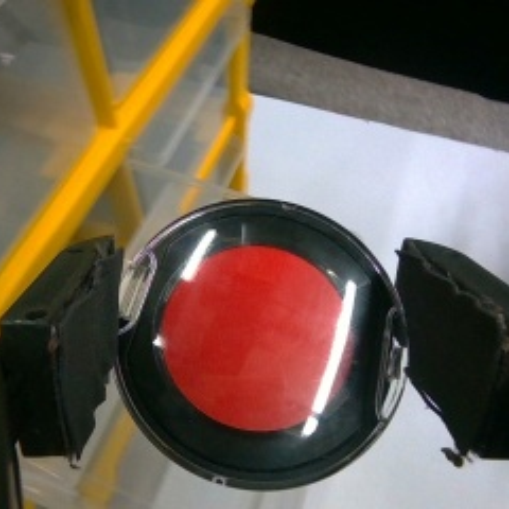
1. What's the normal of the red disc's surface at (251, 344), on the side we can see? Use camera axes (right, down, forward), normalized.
x=0.10, y=-0.39, z=-0.92
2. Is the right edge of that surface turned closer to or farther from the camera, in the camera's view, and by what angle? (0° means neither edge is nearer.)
5 deg farther from the camera
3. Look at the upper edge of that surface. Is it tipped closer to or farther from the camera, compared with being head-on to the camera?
farther from the camera
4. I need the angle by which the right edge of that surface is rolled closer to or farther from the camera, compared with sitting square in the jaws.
1 deg farther from the camera
